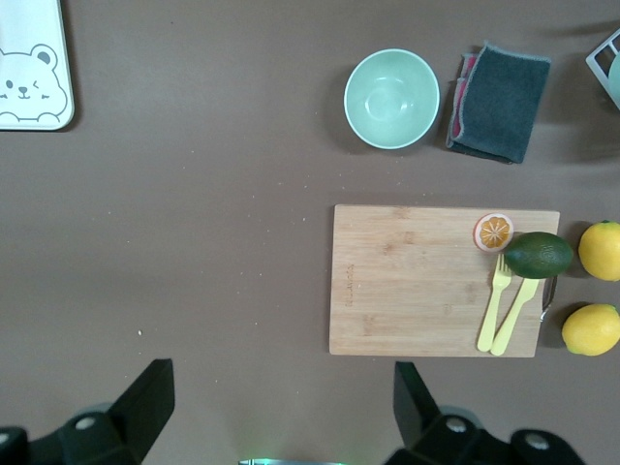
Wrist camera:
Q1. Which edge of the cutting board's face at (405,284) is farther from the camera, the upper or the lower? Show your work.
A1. Normal (right, down, forward): (-0.01, 0.22, -0.97)
Result: the lower edge

